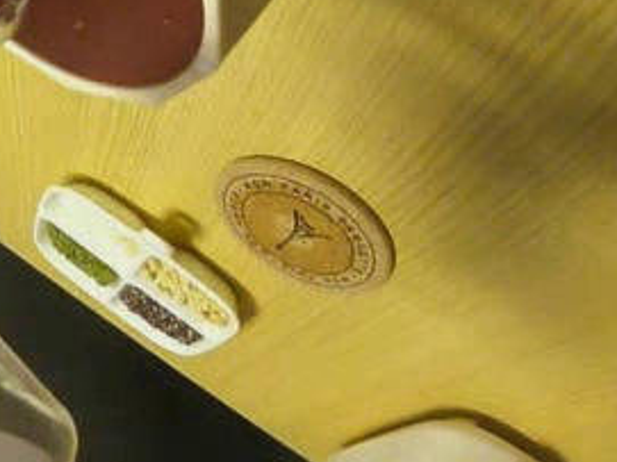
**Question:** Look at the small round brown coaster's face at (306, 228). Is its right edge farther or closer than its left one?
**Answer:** closer

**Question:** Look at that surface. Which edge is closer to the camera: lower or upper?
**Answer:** the upper edge

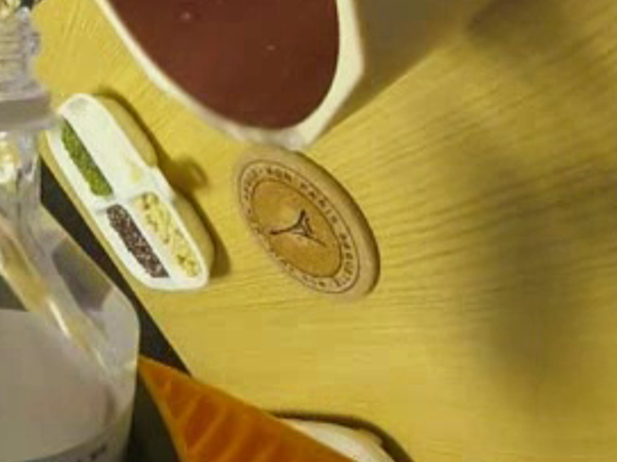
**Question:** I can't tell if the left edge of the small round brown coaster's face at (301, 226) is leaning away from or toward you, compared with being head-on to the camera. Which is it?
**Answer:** away from me

